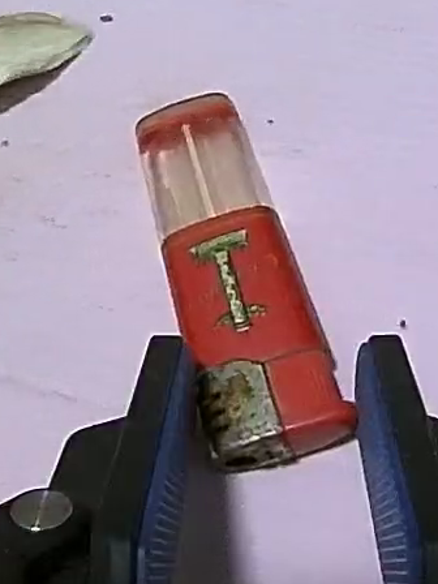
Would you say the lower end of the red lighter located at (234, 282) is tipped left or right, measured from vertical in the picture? right
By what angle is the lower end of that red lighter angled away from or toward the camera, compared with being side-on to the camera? toward the camera by 41 degrees
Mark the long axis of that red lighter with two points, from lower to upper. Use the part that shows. (294, 460) and (177, 103)
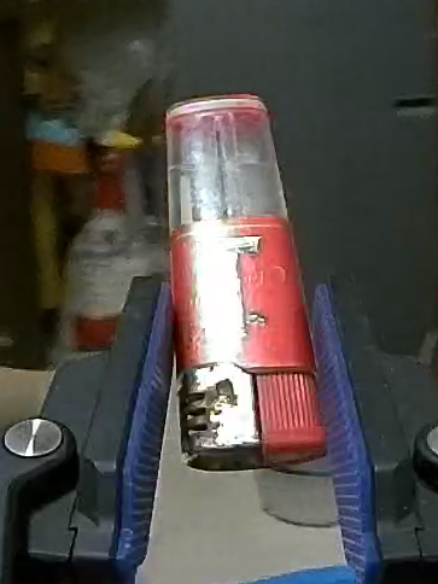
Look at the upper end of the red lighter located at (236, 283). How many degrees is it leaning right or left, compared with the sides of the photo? left by 7 degrees
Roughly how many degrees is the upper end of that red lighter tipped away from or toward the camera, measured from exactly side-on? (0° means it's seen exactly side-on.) away from the camera by 36 degrees
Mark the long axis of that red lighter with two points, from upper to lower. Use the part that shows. (213, 96) and (259, 469)
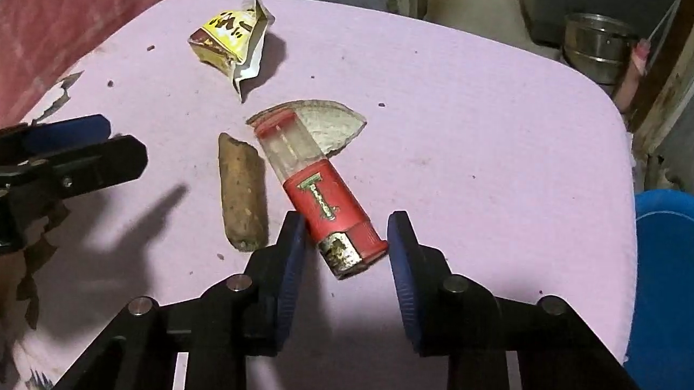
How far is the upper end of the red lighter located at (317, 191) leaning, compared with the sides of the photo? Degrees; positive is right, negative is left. -33
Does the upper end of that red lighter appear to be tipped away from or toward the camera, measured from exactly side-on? away from the camera
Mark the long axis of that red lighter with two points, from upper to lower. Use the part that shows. (268, 116) and (368, 265)
